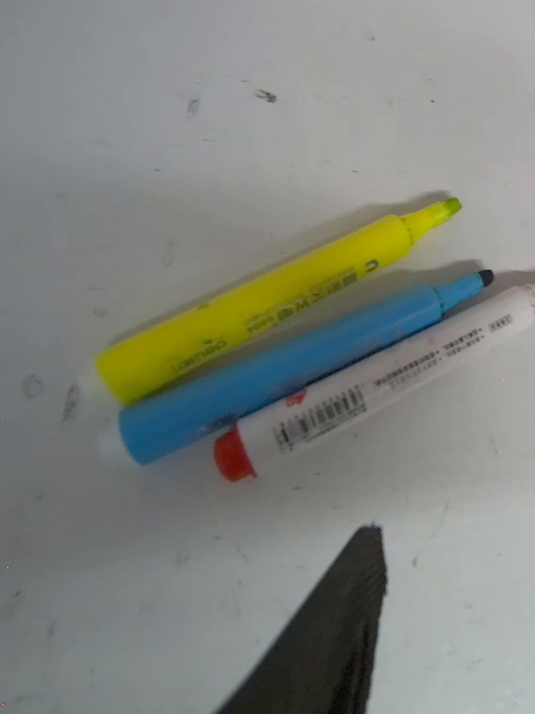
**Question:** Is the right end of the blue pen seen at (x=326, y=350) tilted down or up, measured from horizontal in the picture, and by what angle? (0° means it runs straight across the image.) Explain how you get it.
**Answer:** Ends: right (x=493, y=275); left (x=102, y=450)
Result: 24 degrees up

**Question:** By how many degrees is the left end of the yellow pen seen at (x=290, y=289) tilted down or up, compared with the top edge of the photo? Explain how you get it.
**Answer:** Ends: left (x=61, y=405); right (x=459, y=203)
Result: 27 degrees down

